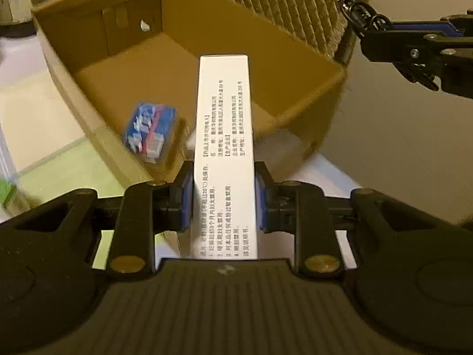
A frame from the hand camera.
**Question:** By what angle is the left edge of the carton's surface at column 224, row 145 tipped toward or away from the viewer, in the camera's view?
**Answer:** 3° away

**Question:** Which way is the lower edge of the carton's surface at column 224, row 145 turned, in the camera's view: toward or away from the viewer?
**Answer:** toward

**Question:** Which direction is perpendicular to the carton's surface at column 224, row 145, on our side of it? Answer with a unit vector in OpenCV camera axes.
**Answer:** (-0.02, -0.37, -0.93)

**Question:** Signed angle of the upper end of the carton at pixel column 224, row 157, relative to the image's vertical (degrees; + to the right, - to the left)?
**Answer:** 0

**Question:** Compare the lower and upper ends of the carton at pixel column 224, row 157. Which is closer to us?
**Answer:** lower

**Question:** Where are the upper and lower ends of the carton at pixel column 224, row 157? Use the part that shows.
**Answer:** column 225, row 54 and column 223, row 259

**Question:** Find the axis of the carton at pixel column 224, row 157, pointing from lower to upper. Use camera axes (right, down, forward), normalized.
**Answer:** (-0.01, -0.93, 0.36)

